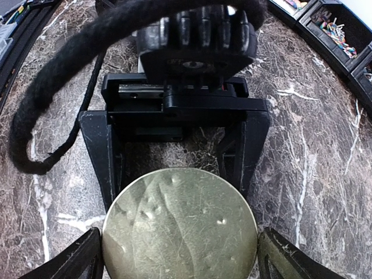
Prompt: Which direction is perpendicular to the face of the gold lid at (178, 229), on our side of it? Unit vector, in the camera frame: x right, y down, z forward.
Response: [0.08, -0.46, -0.88]

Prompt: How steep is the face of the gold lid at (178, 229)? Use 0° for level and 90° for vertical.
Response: 5 degrees

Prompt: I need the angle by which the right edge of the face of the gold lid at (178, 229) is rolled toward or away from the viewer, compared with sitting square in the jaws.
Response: away from the viewer by 4 degrees

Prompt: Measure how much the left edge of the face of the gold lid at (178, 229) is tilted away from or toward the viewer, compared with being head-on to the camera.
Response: toward the viewer by 3 degrees

